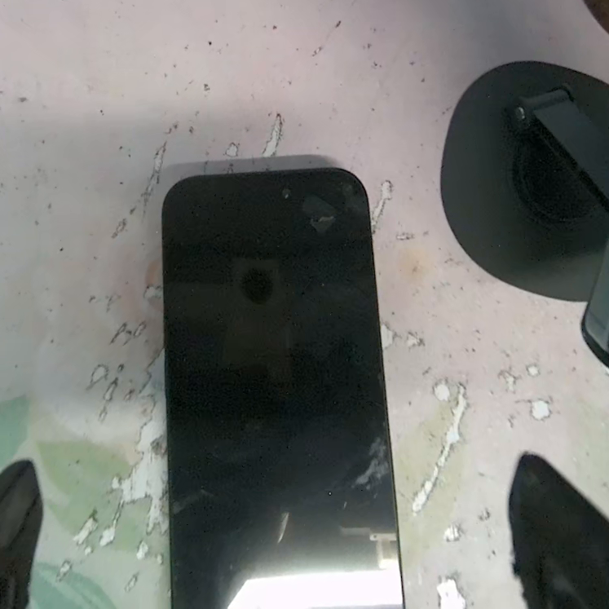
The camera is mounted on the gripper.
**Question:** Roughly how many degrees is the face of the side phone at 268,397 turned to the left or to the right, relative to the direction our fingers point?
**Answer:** 1 degree right

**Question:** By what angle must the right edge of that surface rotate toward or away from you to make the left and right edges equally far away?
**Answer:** turn it 2 degrees toward me

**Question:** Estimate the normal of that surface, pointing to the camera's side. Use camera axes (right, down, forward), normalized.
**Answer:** x=0.09, y=0.04, z=-1.00

